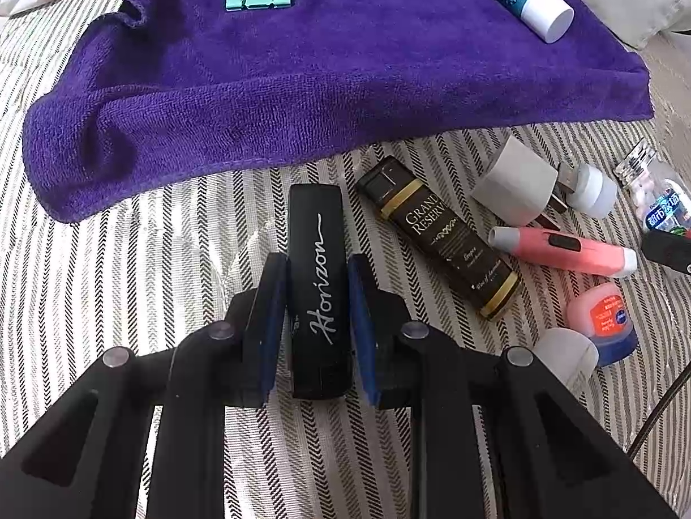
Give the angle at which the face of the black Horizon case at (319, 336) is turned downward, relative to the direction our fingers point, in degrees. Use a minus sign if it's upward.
-42
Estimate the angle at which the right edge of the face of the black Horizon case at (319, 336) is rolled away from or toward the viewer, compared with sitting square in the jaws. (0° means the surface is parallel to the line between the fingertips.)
1° away from the viewer.
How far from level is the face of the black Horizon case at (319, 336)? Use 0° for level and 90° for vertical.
2°.
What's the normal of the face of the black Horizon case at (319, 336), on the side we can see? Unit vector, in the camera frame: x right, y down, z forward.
x=0.12, y=-0.22, z=-0.97
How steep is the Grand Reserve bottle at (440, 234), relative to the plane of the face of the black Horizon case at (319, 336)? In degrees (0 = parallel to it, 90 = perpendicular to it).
3°.
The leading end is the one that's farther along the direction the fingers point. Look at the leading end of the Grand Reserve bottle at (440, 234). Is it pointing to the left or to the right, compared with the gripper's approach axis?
To the left.
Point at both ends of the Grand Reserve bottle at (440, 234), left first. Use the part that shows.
(370, 167) and (508, 302)
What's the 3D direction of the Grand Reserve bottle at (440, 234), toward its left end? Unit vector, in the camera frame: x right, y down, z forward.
x=-0.68, y=-0.72, z=0.14
